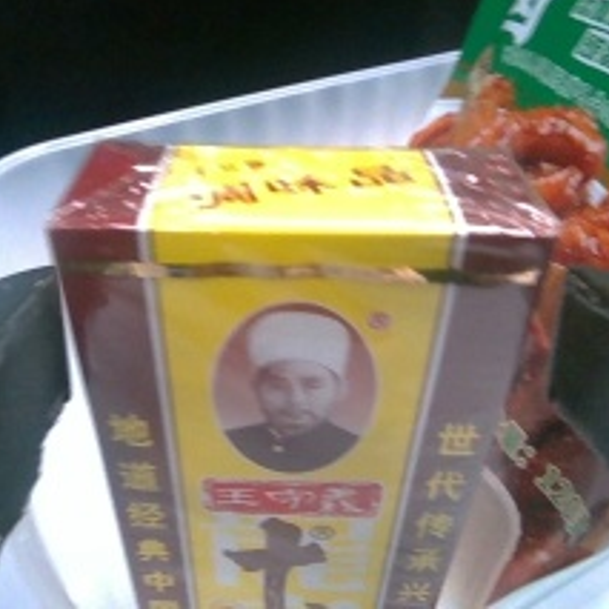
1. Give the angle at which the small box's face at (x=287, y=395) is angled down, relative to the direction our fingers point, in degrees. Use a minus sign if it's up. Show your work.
Normal (right, down, forward): x=0.02, y=0.62, z=-0.79
Fingers: x=-0.08, y=-0.37, z=0.93
Result: 17
